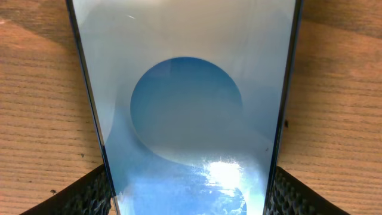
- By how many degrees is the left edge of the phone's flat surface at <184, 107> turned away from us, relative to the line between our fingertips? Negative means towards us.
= 0
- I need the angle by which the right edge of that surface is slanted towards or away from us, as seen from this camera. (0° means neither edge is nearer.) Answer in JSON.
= {"direction": "towards", "degrees": 2}
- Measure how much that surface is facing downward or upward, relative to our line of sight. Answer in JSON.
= {"direction": "down", "degrees": 18}
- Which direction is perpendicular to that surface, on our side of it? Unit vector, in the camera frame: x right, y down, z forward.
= (-0.01, 0.31, -0.95)
